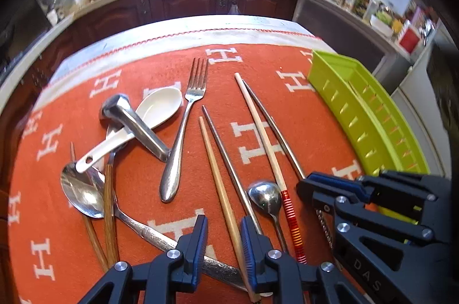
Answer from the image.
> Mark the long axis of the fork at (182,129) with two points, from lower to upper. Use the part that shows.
(165,202) and (205,58)
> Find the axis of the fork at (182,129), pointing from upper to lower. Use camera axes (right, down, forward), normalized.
x=-0.09, y=0.87, z=-0.49
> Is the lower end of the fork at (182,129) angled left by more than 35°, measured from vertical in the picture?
No
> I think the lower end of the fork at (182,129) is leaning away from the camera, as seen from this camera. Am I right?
No
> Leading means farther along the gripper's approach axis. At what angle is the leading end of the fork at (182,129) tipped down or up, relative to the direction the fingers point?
Up by 52°
